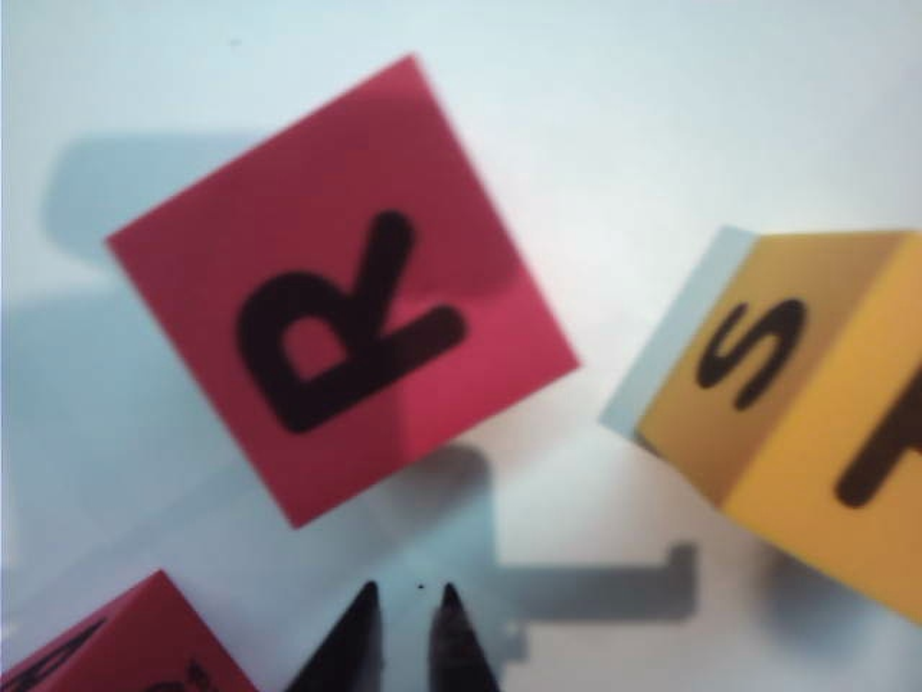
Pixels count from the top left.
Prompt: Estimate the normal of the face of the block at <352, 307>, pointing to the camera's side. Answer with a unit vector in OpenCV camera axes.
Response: x=0.00, y=0.15, z=-0.99

